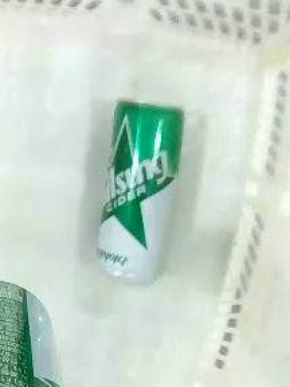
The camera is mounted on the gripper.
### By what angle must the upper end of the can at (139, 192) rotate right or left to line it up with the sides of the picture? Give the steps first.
Ends: upper (151, 104); lower (124, 279)
Result: turn it left by 9 degrees

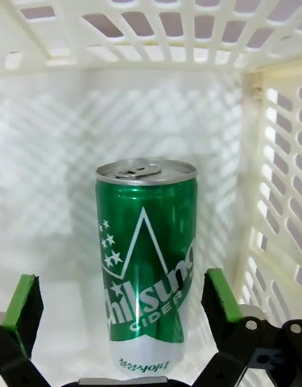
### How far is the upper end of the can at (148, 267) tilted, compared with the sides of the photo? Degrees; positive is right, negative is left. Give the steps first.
Ends: upper (147, 158); lower (147, 376)
Result: 0

